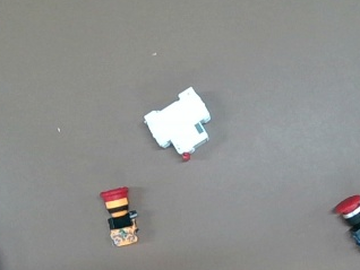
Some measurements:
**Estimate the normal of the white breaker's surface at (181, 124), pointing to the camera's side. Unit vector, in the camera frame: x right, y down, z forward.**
[-0.11, -0.12, -0.99]

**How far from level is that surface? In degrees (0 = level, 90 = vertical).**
0°.

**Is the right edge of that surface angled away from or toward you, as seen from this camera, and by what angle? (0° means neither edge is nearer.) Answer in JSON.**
{"direction": "toward", "degrees": 6}

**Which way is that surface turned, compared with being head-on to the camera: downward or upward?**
Up.

